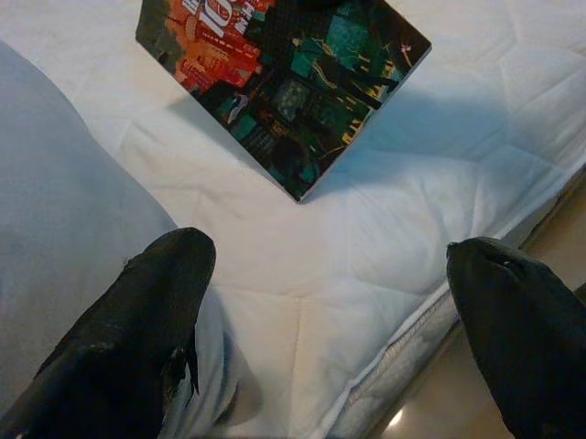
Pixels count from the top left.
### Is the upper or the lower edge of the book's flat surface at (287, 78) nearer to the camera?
The upper edge

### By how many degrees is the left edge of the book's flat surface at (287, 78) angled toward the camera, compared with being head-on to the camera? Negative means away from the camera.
-32

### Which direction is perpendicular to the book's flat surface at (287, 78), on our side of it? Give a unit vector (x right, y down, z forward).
[-0.52, 0.43, -0.74]

